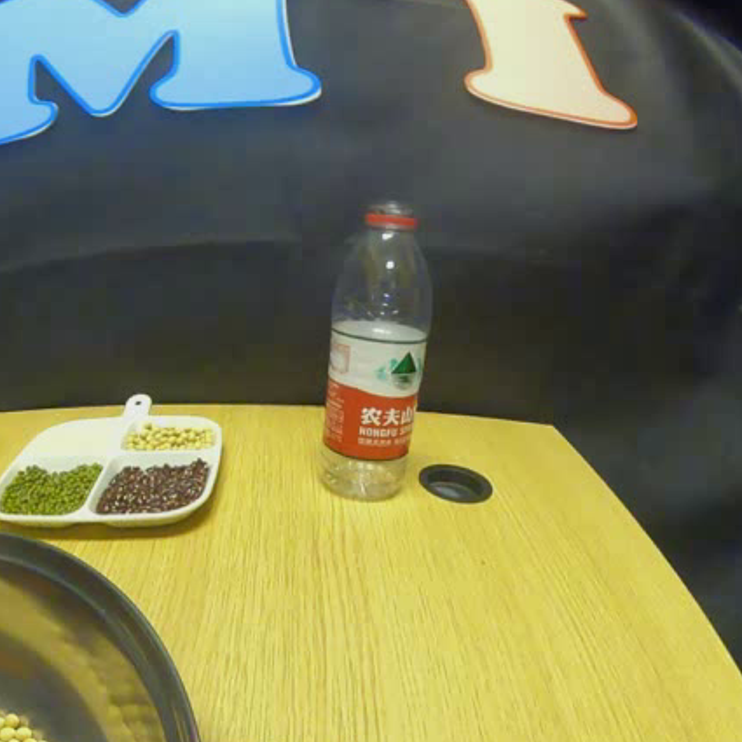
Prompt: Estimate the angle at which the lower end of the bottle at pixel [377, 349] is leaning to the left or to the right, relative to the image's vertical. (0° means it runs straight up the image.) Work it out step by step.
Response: Ends: lower [358, 498]; upper [390, 202]
Result: to the left by 6°

